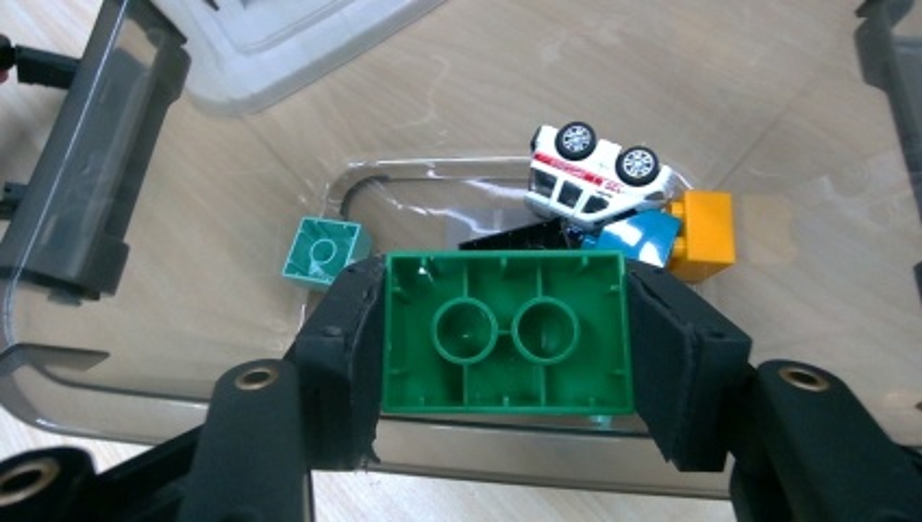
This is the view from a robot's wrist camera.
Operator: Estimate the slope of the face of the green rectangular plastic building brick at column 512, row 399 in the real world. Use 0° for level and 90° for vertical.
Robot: 9°
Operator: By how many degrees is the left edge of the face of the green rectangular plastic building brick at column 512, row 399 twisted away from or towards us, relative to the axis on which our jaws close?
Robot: 6° away
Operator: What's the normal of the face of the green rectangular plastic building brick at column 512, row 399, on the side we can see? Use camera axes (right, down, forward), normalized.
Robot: (-0.10, -0.19, -0.98)
